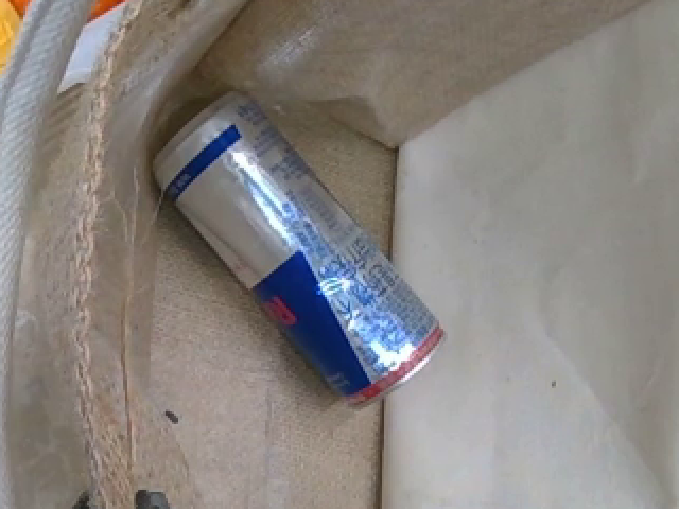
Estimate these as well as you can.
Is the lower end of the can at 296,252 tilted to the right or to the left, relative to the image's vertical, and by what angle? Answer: 40 degrees right
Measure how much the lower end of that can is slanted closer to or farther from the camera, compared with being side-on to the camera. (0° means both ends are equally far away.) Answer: 3 degrees farther
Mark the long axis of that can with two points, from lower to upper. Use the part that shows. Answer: 403,381 and 188,123
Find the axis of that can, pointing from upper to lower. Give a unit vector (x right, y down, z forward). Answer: (0.63, 0.77, 0.08)
